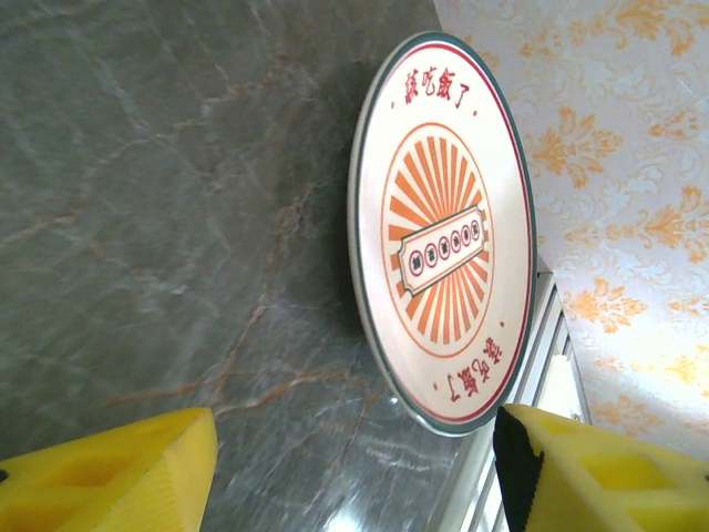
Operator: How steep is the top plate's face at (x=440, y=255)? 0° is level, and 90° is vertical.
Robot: 2°
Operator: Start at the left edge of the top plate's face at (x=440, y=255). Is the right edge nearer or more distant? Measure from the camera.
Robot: more distant
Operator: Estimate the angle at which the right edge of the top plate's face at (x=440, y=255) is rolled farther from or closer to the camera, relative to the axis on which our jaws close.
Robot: farther from the camera by 49°
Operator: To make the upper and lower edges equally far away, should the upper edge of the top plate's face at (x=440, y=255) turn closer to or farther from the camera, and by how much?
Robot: turn it closer to the camera by 4°
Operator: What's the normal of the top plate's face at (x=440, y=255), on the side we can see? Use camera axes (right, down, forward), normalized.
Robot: (0.75, -0.02, -0.66)
